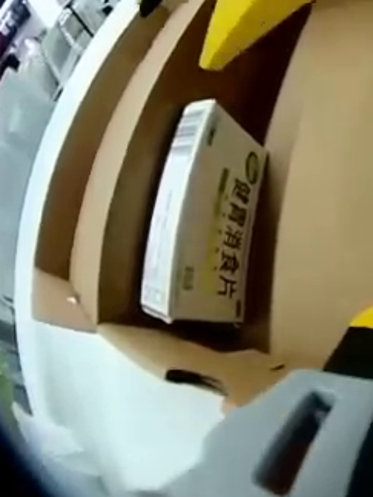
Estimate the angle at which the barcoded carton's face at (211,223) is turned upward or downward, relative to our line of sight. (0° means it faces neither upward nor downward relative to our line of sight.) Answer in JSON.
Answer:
{"direction": "down", "degrees": 4}
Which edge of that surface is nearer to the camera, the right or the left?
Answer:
The left edge
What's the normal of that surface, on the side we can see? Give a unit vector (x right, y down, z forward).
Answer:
x=0.66, y=0.09, z=-0.75
